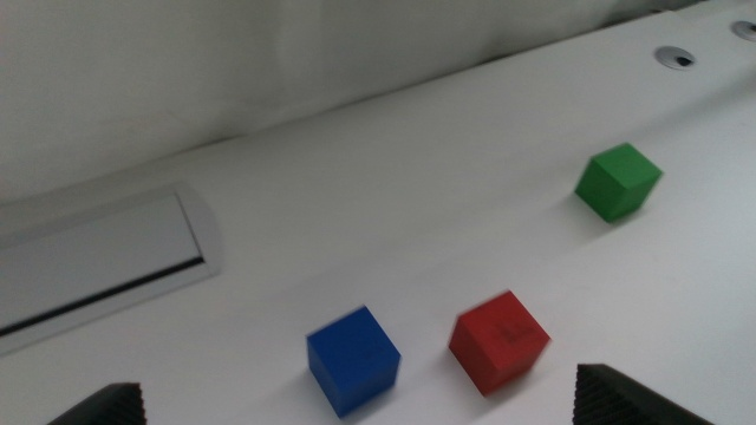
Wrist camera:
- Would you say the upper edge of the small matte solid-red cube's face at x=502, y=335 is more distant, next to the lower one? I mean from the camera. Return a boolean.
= true
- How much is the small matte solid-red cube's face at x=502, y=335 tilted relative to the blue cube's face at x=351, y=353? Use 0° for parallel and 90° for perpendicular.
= 2°
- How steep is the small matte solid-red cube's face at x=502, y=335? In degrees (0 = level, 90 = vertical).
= 3°
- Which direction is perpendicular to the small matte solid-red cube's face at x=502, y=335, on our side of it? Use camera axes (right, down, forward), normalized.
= [0.03, -0.61, -0.79]
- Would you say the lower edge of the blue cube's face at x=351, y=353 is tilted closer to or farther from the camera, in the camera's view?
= closer to the camera
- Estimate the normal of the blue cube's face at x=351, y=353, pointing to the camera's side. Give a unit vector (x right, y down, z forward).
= [0.02, -0.60, -0.80]
